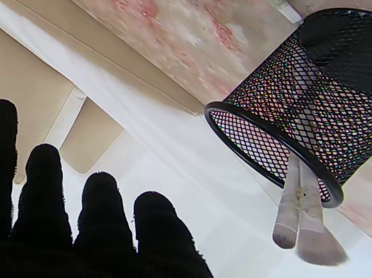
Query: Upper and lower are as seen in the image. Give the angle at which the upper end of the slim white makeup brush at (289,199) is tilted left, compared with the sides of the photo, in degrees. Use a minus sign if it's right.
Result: -8
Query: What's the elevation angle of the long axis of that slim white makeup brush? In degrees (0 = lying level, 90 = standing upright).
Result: 56 deg
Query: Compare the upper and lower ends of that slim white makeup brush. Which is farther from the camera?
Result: Upper
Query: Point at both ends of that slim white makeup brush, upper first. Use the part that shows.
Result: (295,153) and (282,248)
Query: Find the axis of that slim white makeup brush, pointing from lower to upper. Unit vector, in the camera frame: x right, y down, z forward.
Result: (0.28, -0.73, 0.62)
